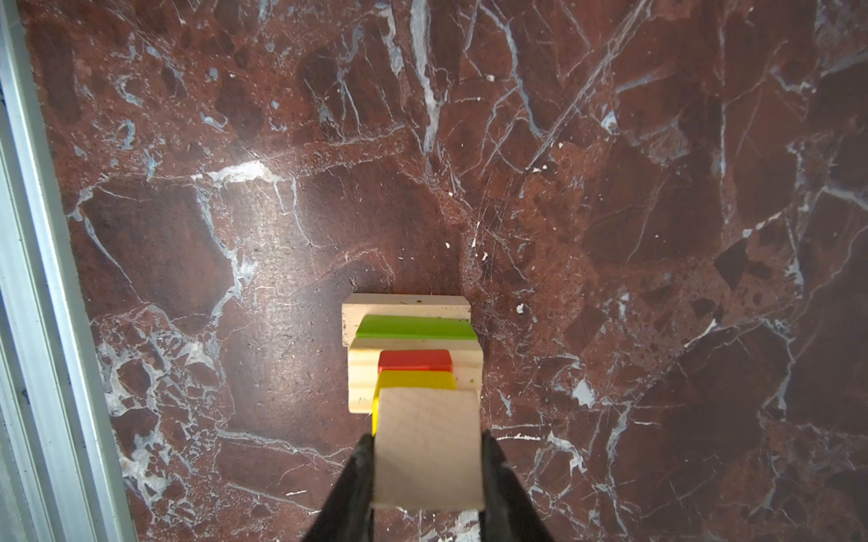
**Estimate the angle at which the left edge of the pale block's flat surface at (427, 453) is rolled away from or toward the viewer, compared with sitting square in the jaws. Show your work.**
Normal (right, down, forward): [0.04, -0.51, -0.86]
Line between the fingertips: [1.00, 0.00, 0.05]
Result: 0°

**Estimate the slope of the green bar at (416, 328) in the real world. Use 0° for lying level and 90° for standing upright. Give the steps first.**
Ends: right (476, 330); left (356, 325)
Axis, left to right (right, down, forward): [1.00, 0.05, 0.06]
Up: [0.07, 0.16, -0.98]
Result: 1°

